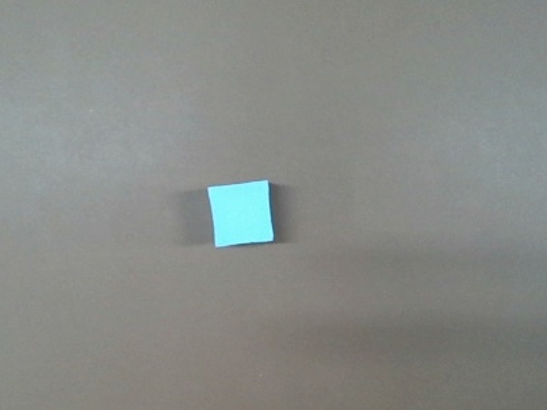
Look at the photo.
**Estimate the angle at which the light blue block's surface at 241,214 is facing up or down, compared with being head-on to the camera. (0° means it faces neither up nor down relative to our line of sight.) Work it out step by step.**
Normal (right, down, forward): [0.06, 0.02, -1.00]
Result: down by 2 degrees

